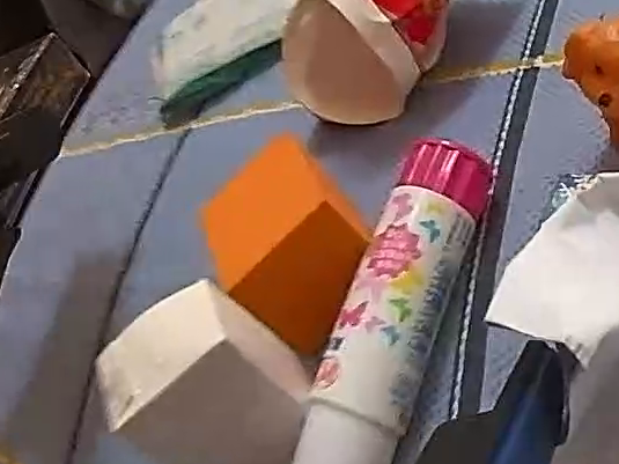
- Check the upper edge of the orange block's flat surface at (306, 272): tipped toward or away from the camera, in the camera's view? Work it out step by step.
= Normal (right, down, forward): (0.25, 0.51, -0.82)
Result: Toward the camera.
